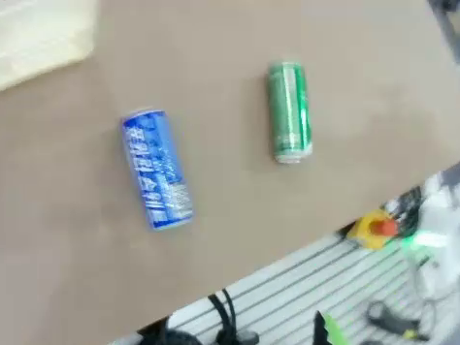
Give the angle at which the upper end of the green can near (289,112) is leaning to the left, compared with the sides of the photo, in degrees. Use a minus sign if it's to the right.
5
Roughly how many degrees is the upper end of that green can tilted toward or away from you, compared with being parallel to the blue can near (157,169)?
6 degrees away from me.
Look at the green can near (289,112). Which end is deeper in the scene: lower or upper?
The upper end.
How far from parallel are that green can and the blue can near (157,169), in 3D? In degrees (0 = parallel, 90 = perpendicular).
15 degrees.
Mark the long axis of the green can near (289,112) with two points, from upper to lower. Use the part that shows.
(284,62) and (293,162)
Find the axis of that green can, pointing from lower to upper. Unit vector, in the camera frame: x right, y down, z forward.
(-0.04, -0.99, 0.10)
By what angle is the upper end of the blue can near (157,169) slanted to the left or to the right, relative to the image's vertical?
18 degrees to the left.
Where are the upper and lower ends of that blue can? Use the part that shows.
(138,111) and (175,226)
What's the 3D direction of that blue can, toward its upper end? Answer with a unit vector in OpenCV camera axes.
(-0.30, -0.95, 0.05)
